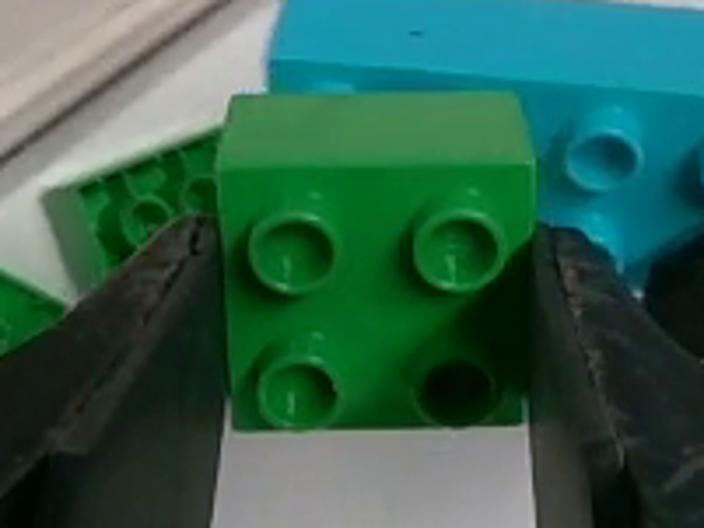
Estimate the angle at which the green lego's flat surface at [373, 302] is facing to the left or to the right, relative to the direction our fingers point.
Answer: 3° right.
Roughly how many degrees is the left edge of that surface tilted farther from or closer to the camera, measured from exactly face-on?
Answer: 0°.
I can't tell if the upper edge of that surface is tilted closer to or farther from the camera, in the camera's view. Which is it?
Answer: Closer.
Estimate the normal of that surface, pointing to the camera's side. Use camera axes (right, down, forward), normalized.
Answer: [-0.02, 0.42, -0.91]
